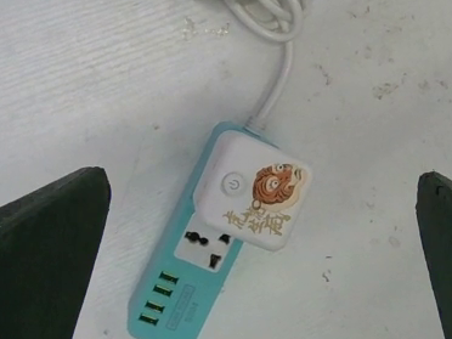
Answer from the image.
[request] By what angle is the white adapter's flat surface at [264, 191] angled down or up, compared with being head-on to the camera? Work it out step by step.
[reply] Normal (right, down, forward): x=0.09, y=0.11, z=-0.99
Result: 9 degrees down
